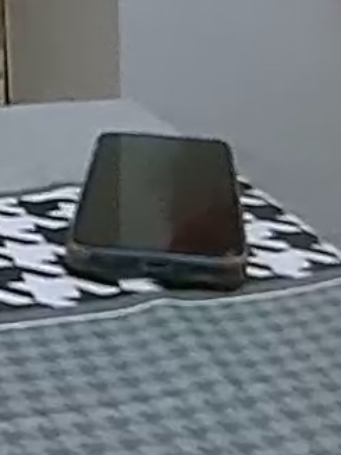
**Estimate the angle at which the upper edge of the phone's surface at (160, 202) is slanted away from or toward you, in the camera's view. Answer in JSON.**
{"direction": "away", "degrees": 68}

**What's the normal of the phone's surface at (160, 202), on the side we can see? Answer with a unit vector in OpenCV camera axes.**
(0.06, -0.91, -0.40)

